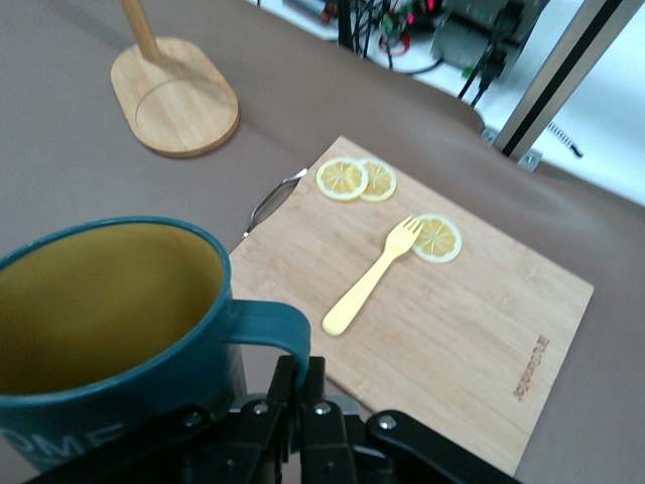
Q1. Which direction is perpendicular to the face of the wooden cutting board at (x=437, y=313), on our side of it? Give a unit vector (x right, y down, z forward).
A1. x=0.04, y=-0.44, z=-0.90

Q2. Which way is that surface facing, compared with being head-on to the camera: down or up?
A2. Up.

